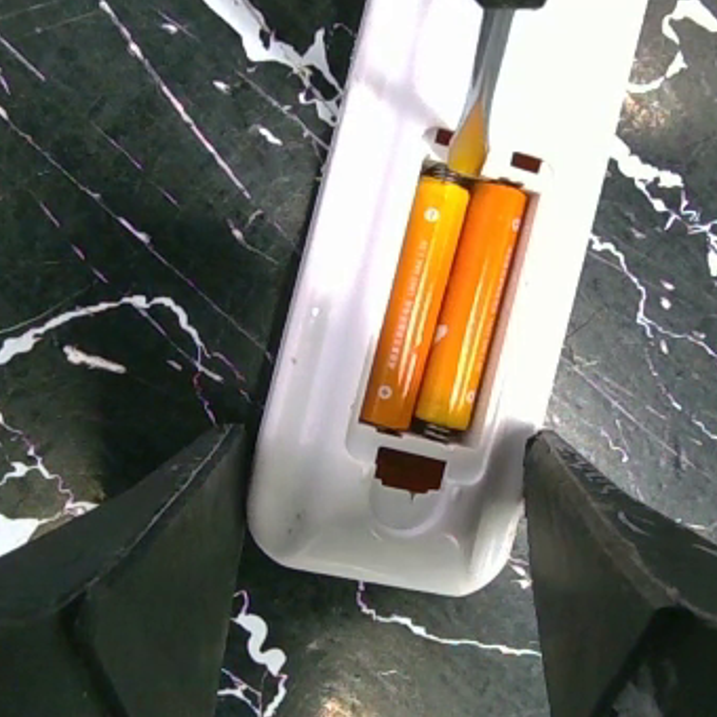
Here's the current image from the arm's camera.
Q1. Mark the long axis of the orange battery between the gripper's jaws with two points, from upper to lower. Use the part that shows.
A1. x=452, y=168 and x=380, y=427

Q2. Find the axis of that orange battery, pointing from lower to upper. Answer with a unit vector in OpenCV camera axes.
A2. [0.26, -0.96, -0.05]

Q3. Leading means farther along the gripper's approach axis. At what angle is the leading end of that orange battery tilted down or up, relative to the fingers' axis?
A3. up by 42 deg

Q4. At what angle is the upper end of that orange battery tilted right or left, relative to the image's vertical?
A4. right by 15 deg

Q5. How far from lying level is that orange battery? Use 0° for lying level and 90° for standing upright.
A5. 1 deg

